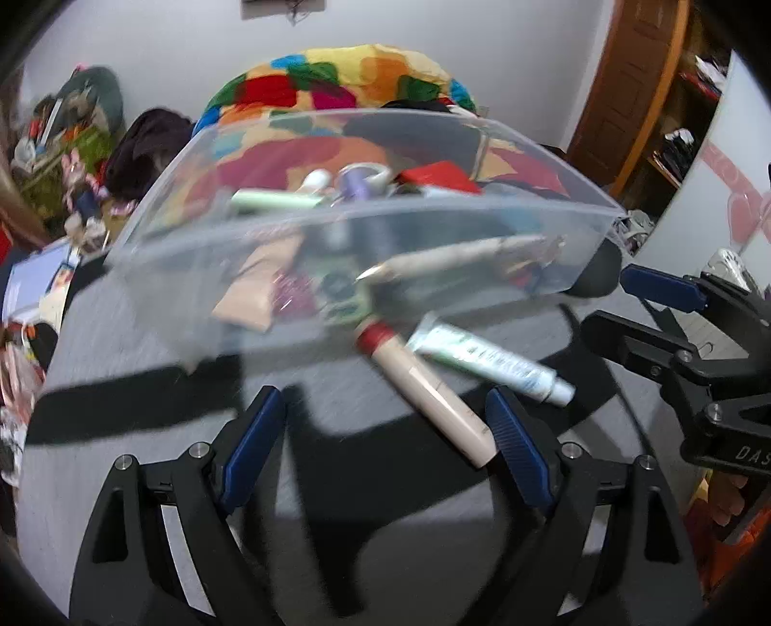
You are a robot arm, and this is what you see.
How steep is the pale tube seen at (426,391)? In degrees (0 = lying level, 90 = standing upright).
1°
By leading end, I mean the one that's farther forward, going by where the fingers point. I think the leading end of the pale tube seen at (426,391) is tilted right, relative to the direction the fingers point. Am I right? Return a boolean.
false
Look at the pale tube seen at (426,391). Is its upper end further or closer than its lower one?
further
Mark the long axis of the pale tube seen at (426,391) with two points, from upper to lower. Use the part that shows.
(360,324) and (492,457)
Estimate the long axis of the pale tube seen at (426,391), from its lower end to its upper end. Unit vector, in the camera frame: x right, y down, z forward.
[-0.65, -0.62, 0.44]
